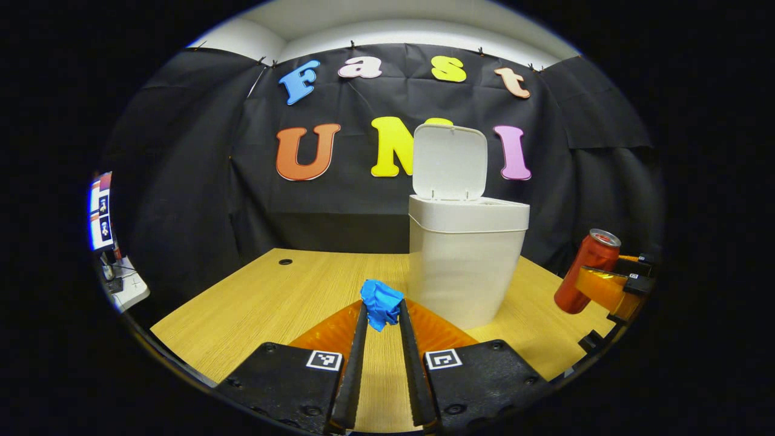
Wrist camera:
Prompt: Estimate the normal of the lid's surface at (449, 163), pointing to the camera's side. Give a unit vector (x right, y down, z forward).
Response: x=0.04, y=0.23, z=-0.97

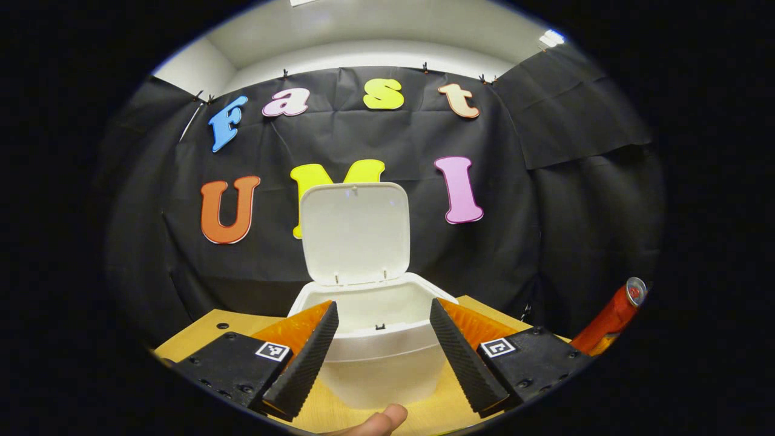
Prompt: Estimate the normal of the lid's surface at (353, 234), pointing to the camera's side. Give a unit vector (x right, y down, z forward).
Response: x=0.25, y=0.02, z=-0.97

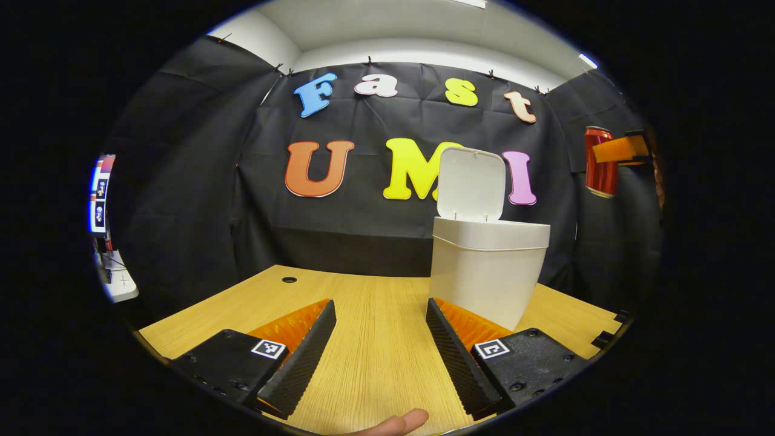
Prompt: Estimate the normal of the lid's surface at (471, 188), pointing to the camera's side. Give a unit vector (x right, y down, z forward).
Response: x=0.06, y=0.09, z=-0.99

